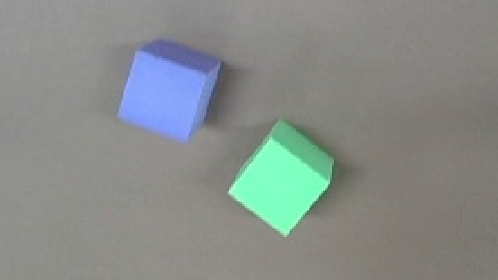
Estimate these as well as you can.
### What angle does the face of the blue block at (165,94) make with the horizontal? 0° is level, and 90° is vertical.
1°.

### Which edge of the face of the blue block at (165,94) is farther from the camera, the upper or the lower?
The lower edge.

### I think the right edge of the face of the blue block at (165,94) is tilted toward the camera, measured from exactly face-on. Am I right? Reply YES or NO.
YES

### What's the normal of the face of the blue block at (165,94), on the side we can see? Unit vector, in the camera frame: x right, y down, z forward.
x=-0.17, y=0.27, z=-0.95

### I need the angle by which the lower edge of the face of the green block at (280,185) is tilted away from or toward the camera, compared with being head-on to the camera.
Away from the camera by 20°.

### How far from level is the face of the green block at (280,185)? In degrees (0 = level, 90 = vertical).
1°.

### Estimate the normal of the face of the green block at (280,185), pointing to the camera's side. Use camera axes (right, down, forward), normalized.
x=-0.17, y=0.28, z=-0.95

